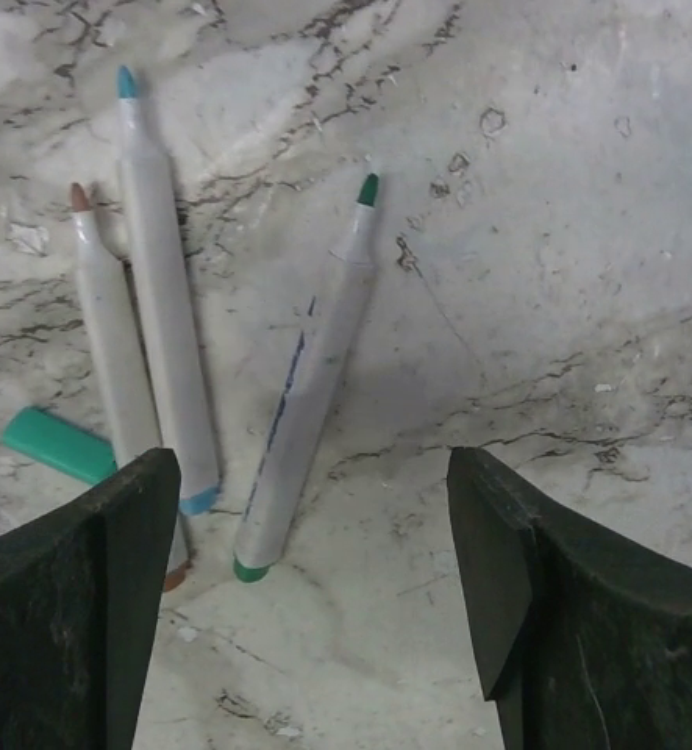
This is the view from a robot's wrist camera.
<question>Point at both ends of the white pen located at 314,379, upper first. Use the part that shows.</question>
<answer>381,177 and 246,582</answer>
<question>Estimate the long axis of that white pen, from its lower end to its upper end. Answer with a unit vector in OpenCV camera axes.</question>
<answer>x=0.32, y=-0.92, z=-0.23</answer>
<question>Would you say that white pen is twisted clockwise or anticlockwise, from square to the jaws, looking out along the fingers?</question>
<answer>Clockwise</answer>
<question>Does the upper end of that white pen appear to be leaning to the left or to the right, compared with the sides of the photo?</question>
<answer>Right</answer>
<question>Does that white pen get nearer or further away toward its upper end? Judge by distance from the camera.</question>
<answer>Nearer</answer>
